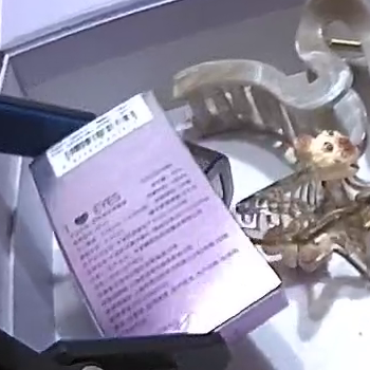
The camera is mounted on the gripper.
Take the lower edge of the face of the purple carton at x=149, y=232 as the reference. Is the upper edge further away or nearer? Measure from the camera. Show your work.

Normal (right, down, forward): x=-0.16, y=-0.65, z=-0.74
Result: further away

